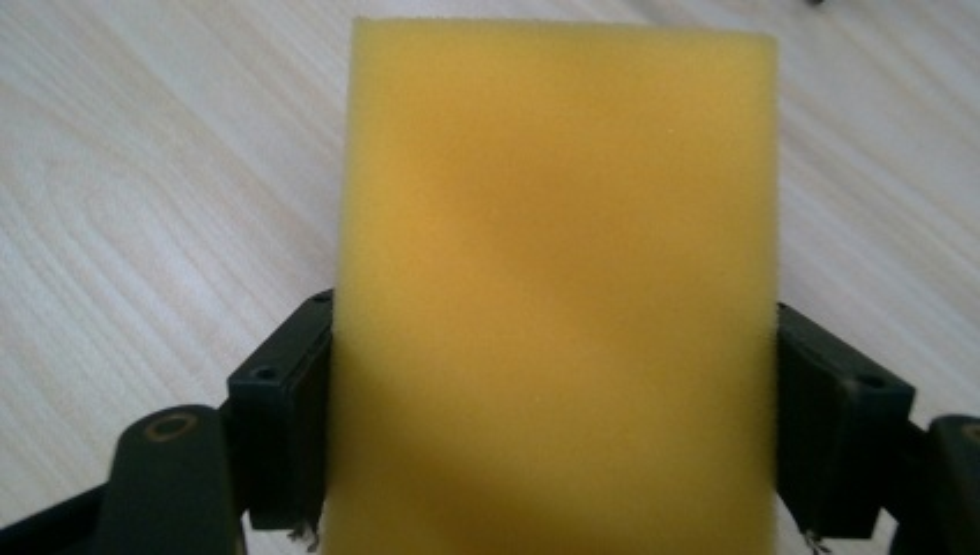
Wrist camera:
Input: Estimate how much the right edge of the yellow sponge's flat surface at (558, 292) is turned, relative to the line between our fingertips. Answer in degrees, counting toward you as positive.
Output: 1
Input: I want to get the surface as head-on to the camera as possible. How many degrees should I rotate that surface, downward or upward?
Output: Turn it 3° upward.
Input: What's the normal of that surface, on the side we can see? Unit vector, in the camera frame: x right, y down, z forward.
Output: (-0.01, 0.02, -1.00)
